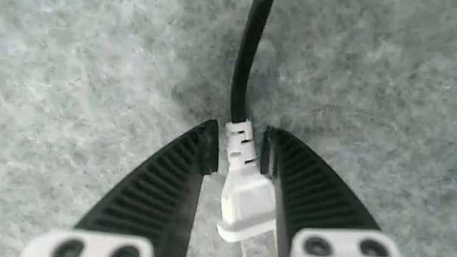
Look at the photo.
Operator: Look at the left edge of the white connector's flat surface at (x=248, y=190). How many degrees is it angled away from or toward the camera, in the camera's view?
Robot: 6° toward the camera.
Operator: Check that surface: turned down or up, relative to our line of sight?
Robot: Down.
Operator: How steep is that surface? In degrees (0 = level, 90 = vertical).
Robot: 21°.
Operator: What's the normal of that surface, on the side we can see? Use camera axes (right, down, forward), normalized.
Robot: (0.05, 0.13, -0.99)
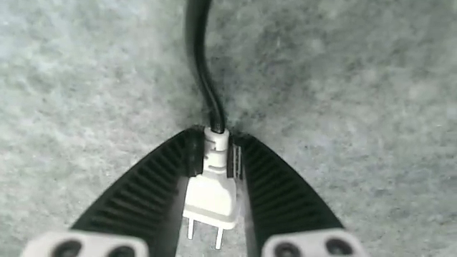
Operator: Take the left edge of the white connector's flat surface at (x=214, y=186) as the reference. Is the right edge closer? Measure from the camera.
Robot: Yep.
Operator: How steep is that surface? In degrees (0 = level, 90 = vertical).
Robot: 17°.
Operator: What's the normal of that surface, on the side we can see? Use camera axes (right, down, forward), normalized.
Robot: (-0.14, 0.49, -0.86)
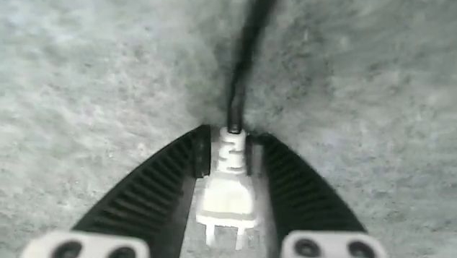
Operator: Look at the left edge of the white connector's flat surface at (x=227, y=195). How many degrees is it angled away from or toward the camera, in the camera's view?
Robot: 4° away from the camera.
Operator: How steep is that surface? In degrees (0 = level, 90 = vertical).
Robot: 38°.
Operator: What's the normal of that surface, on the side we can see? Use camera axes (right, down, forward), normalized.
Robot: (-0.07, 0.13, -0.99)
